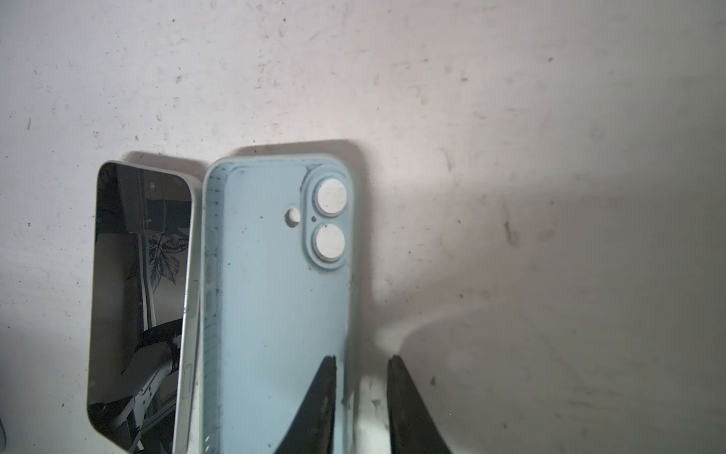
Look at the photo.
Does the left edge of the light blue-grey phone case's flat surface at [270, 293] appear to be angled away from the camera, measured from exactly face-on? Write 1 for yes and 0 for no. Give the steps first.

Normal (right, down, forward): (-0.28, 0.04, -0.96)
Result: 1

